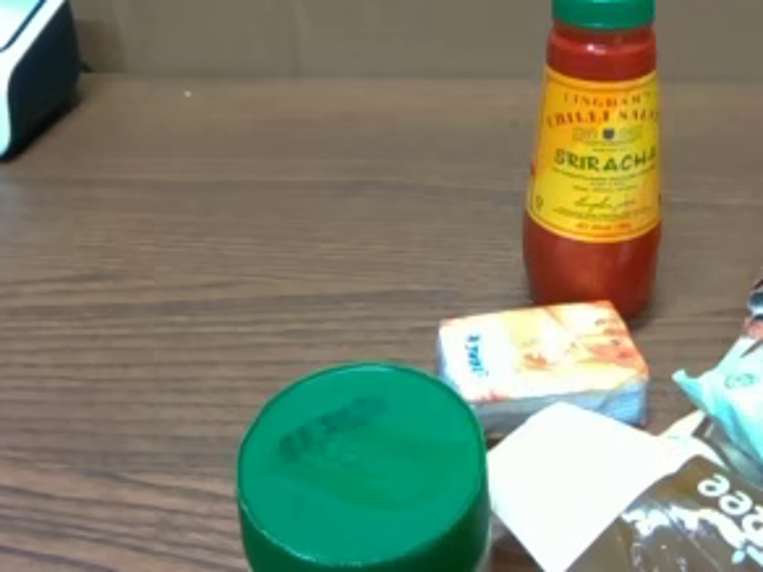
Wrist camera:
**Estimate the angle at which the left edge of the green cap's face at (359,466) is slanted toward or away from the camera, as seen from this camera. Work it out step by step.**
Normal (right, down, forward): [-0.03, -0.79, -0.62]
Result: 3° away.

